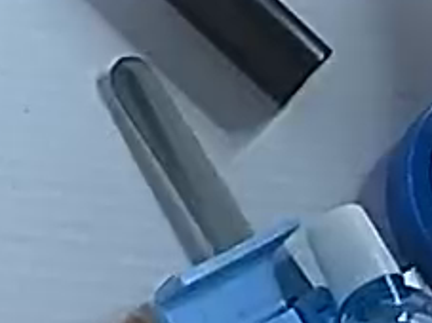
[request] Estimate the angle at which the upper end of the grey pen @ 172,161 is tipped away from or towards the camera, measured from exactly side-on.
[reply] 13° away from the camera.
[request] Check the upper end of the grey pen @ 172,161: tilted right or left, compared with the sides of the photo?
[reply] Left.
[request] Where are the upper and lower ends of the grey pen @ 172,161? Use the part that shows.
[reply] 115,61 and 229,261
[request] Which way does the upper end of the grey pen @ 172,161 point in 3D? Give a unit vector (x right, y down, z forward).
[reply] [-0.50, -0.84, 0.20]
